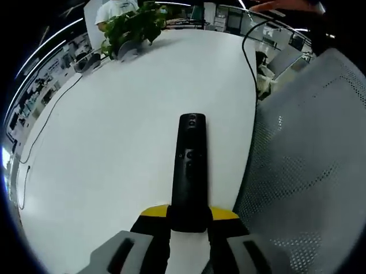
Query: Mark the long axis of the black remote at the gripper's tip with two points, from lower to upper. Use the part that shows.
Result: (189, 232) and (191, 113)
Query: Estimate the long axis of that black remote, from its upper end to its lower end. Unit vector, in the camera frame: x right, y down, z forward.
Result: x=-0.05, y=0.87, z=-0.48
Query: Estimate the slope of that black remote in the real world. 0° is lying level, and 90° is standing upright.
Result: 4 degrees
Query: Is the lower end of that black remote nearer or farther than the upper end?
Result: nearer
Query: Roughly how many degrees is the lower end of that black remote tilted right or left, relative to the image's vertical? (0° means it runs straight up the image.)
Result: left by 1 degree
